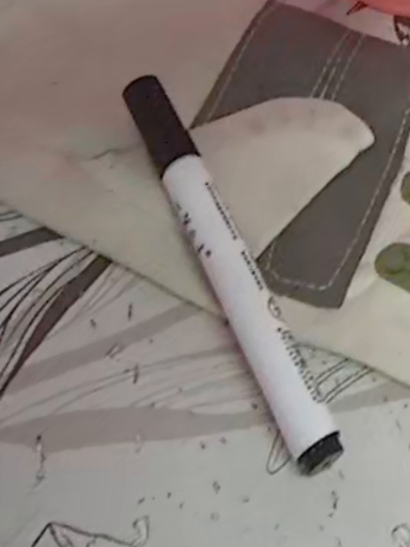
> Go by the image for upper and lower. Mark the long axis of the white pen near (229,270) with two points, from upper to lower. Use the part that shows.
(139,78) and (322,468)
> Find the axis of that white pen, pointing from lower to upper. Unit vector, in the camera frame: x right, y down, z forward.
x=-0.43, y=-0.83, z=0.37
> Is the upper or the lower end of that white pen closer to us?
The lower end
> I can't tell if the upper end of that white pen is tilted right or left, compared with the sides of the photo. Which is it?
Left
